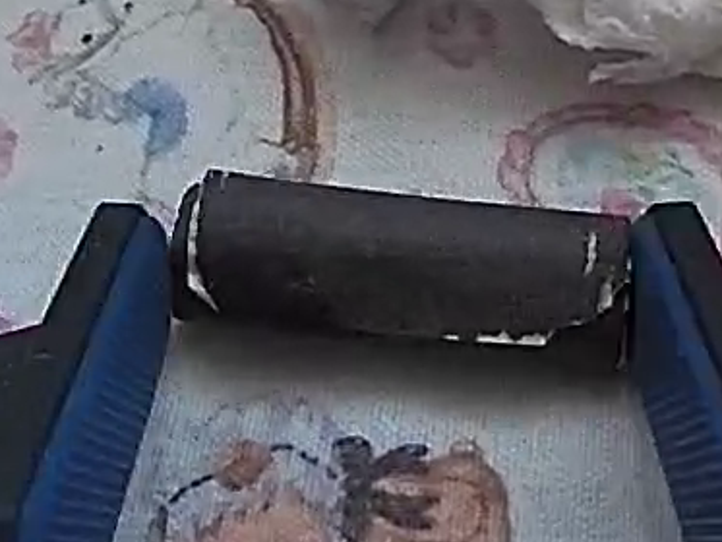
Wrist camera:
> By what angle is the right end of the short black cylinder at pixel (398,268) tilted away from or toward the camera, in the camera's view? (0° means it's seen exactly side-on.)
8° toward
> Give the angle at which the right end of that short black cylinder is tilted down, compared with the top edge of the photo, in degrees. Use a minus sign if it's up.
6
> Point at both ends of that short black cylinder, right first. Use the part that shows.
(627,288) and (170,239)
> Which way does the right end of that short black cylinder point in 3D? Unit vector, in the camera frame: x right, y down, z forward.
x=0.98, y=0.11, z=-0.16
